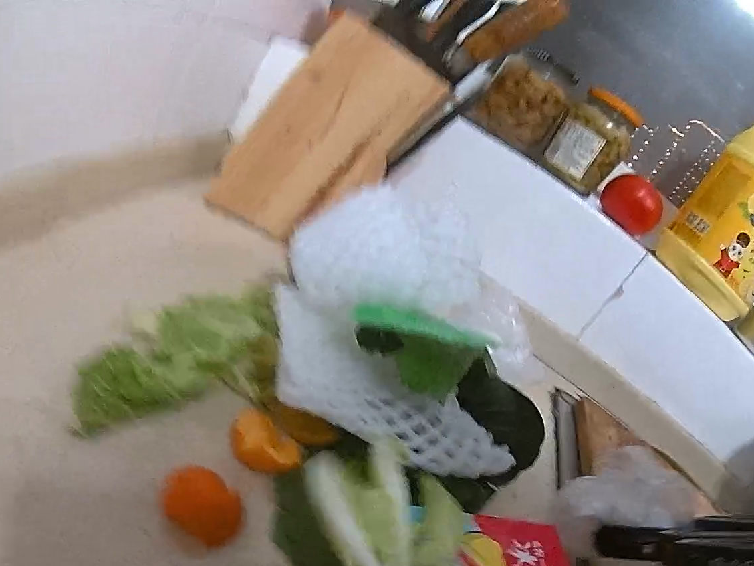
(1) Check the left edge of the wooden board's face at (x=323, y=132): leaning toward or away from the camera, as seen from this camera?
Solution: Away.
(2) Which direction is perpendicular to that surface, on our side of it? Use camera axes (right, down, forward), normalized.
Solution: x=-0.24, y=0.30, z=-0.92
